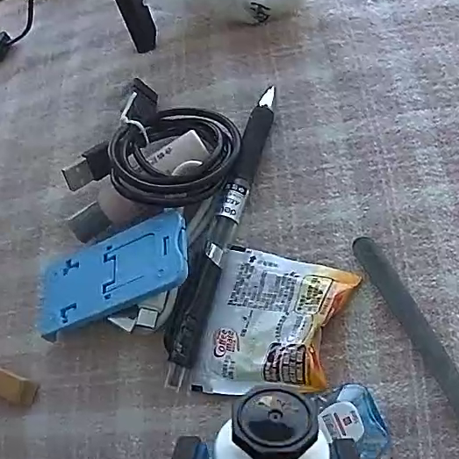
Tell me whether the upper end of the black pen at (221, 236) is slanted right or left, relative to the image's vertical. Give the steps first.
Ends: upper (275, 86); lower (171, 388)
Result: right

